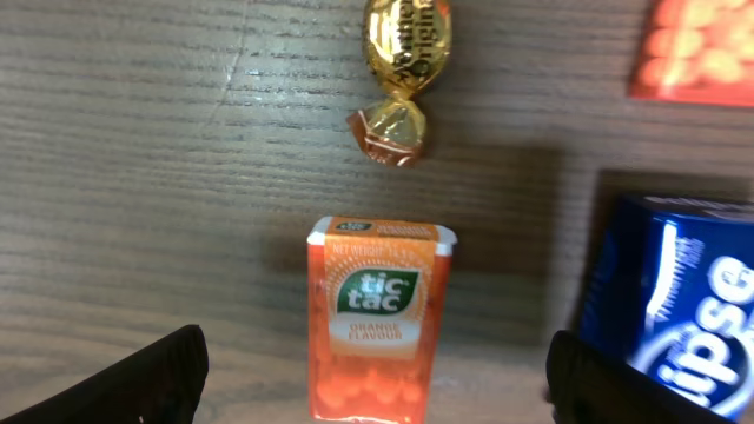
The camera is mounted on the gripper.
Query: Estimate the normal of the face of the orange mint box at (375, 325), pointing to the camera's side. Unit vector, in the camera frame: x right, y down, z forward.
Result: (-0.02, 0.31, -0.95)
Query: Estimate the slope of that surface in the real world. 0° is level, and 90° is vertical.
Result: 0 degrees
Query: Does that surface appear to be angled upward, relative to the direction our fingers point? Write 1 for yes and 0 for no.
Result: 1
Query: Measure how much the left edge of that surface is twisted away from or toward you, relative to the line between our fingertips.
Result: 1 degree toward
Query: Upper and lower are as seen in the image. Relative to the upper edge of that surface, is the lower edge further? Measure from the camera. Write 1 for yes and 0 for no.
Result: 1
